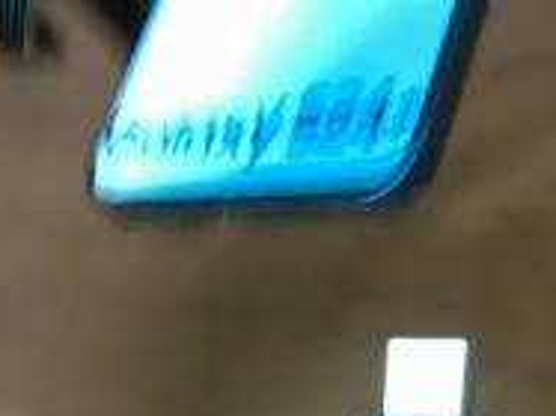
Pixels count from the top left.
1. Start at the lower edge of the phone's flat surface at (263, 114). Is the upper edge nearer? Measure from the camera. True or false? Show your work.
Normal (right, down, forward): x=-0.54, y=-0.49, z=-0.68
Result: False
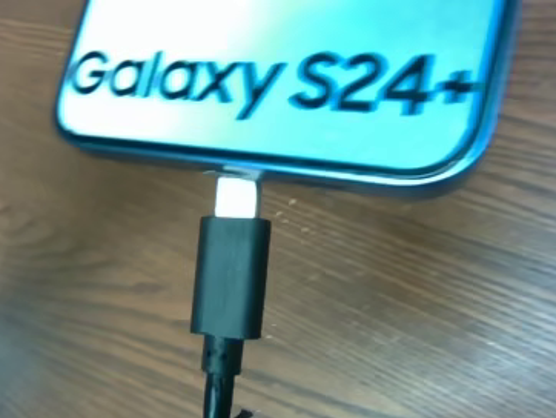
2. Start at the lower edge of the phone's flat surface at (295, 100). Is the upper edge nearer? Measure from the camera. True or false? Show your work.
Normal (right, down, forward): x=-0.29, y=-0.27, z=-0.92
Result: False
